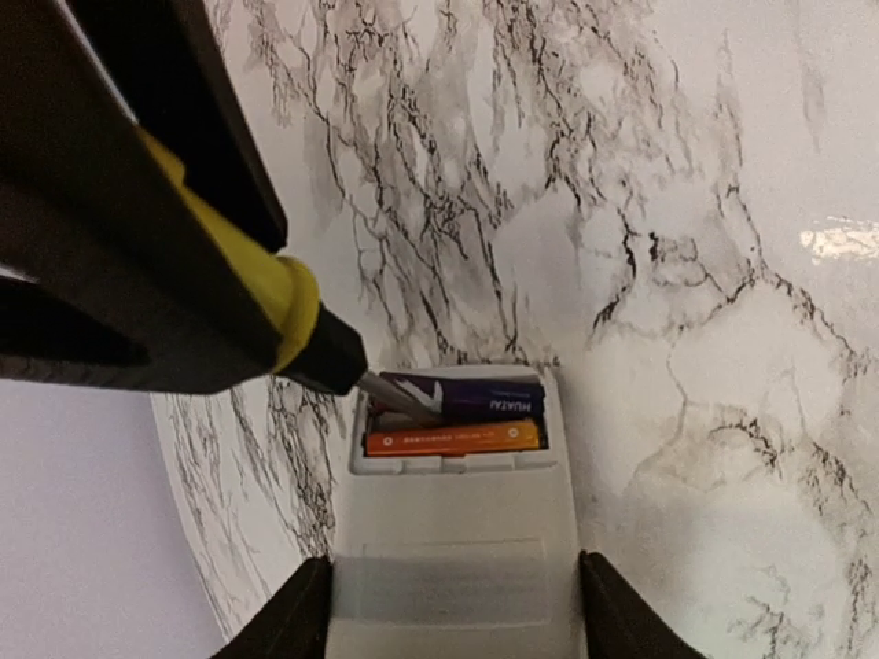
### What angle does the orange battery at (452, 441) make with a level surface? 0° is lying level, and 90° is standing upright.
37°

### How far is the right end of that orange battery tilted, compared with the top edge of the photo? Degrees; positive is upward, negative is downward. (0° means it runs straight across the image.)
5

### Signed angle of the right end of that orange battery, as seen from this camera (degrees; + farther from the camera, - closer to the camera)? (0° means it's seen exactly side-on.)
-4

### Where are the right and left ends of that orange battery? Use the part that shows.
(539, 432) and (365, 447)

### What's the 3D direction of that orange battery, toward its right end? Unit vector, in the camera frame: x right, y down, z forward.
[0.99, -0.10, -0.06]

